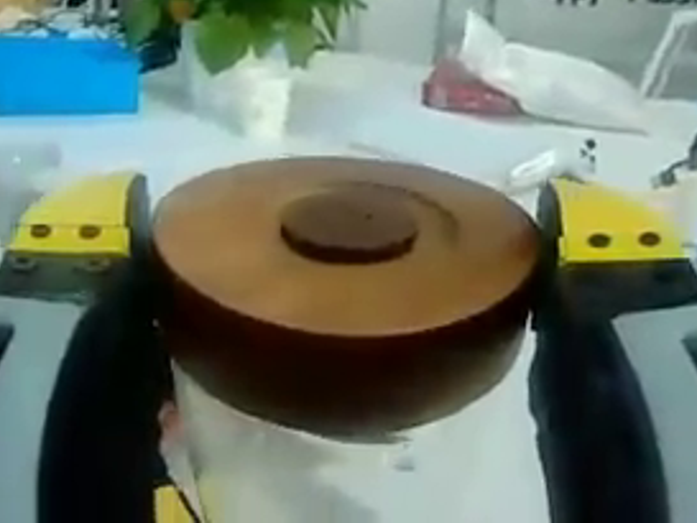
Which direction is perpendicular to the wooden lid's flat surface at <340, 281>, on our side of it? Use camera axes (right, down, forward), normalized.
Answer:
(0.05, -0.73, -0.68)
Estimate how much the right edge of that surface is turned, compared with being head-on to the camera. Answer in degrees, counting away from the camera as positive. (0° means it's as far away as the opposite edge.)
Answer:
3
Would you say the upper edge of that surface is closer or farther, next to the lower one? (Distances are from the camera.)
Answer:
farther
